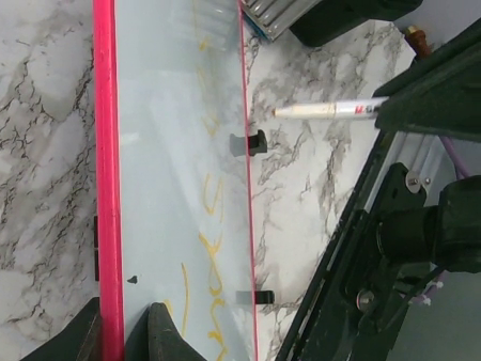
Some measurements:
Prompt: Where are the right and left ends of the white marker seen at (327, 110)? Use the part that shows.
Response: (386, 108) and (273, 112)

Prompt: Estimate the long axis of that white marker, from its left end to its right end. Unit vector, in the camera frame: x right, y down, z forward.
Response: [1.00, 0.01, -0.04]

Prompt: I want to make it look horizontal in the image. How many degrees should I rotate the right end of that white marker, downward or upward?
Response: turn it 2° down

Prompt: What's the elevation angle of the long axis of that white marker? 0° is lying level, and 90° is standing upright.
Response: 40°

